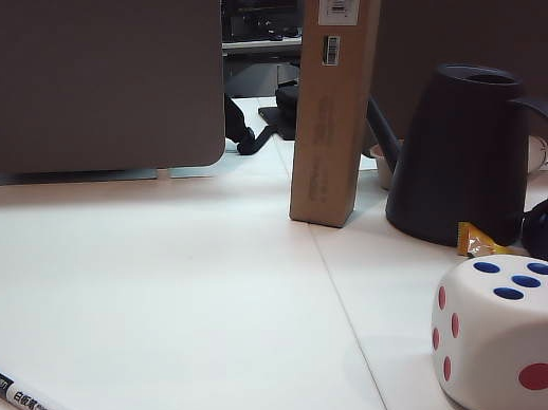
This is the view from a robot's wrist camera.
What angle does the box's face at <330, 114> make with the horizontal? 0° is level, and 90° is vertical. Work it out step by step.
Normal (right, down, forward): x=-0.40, y=0.28, z=-0.87
Up: x=0.01, y=-0.93, z=-0.35
Result: 87°.
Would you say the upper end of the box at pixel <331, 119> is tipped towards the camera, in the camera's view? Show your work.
Ends: upper <341, 0>; lower <321, 225>
Axis, lower to upper (right, down, forward): x=0.03, y=-0.95, z=-0.32
Result: Yes.
